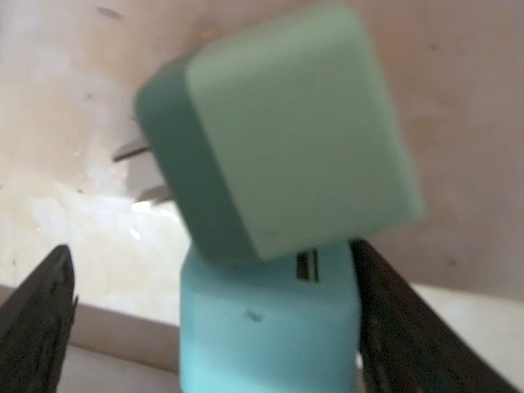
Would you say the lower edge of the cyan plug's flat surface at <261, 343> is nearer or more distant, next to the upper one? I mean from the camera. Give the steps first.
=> Normal (right, down, forward): (-0.05, 0.45, -0.89)
Result: more distant
